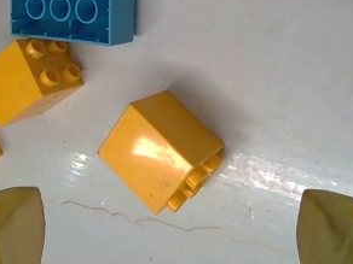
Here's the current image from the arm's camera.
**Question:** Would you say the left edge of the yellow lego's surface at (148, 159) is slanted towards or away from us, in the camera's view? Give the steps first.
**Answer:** Normal (right, down, forward): [-0.48, 0.26, -0.84]
Result: Away.

